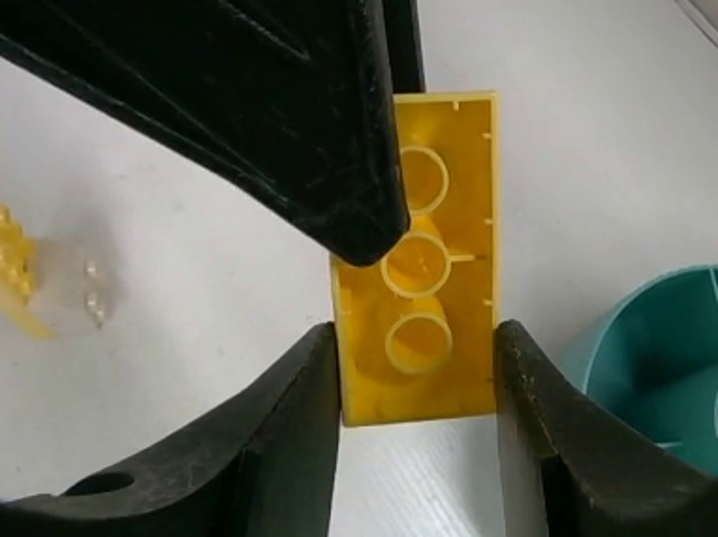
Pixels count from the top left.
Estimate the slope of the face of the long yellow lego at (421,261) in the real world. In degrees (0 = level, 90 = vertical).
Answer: 34 degrees.
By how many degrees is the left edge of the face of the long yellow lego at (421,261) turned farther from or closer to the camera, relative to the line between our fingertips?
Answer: Closer to the camera by 8 degrees.
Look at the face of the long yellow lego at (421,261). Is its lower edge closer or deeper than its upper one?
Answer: Deeper.
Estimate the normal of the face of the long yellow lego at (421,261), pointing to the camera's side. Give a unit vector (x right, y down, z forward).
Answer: [0.02, 0.24, -0.97]
